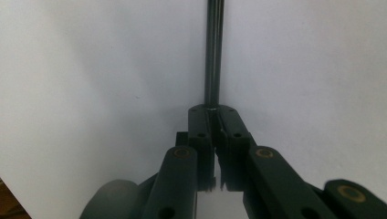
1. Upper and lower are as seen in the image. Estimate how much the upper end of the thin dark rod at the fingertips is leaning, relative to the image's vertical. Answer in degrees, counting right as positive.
2
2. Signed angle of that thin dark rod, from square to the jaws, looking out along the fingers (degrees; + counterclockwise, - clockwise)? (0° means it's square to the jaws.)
0
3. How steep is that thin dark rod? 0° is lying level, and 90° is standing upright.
0°
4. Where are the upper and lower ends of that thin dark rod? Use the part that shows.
(215, 0) and (211, 104)
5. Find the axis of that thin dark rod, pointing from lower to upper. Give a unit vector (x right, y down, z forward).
(0.02, -0.96, -0.29)
